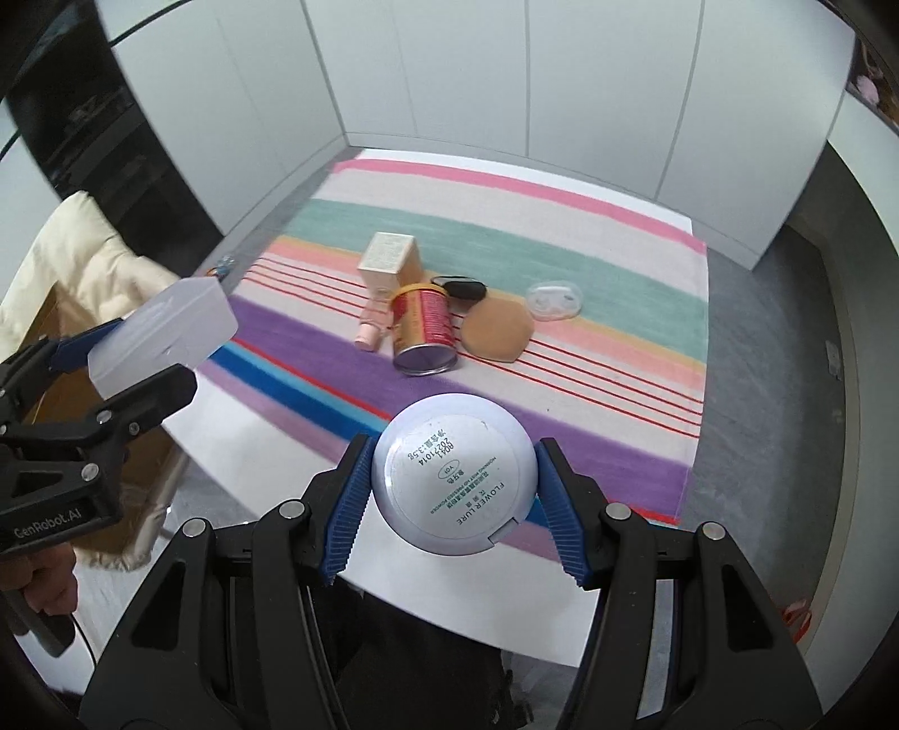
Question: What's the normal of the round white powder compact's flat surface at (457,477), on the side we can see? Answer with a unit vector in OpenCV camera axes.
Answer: x=-0.06, y=-0.31, z=-0.95

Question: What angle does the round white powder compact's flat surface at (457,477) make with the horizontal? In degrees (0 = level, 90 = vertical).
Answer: 8 deg

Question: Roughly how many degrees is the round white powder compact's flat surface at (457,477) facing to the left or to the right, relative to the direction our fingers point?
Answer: 4 deg left

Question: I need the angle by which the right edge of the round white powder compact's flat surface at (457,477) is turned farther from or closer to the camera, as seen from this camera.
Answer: 2 deg closer

